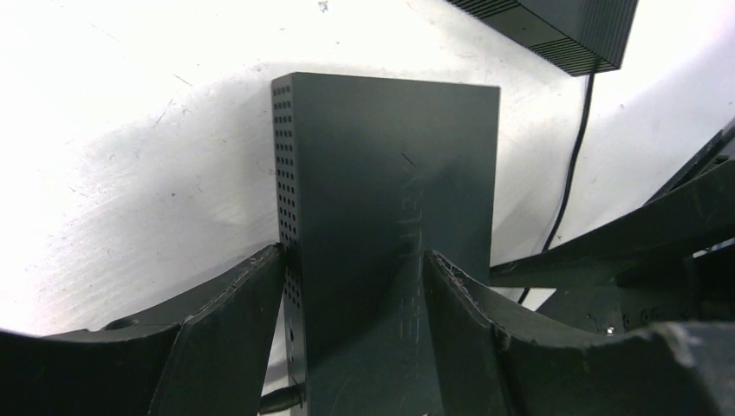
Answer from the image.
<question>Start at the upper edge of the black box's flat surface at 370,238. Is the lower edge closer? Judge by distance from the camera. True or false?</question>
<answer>false</answer>
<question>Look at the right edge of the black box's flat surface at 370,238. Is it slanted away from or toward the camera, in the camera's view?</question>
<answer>away</answer>
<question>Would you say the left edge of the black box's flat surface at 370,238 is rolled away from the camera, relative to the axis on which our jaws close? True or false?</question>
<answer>false</answer>
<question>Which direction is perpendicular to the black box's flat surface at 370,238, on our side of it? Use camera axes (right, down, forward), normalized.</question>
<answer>x=0.49, y=0.16, z=-0.86</answer>
